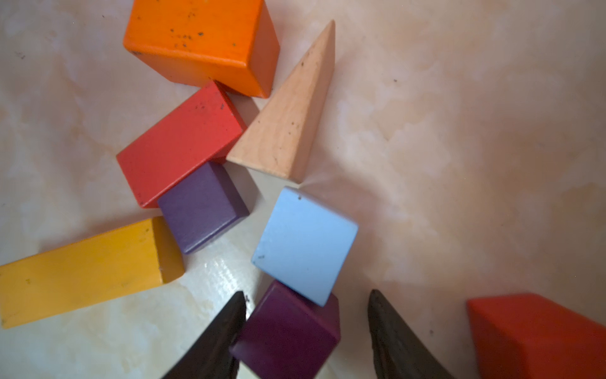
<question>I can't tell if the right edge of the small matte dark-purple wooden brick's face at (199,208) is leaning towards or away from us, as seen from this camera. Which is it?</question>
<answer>Towards us</answer>
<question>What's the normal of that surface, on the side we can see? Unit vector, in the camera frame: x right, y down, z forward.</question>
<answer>[-0.13, -0.04, -0.99]</answer>
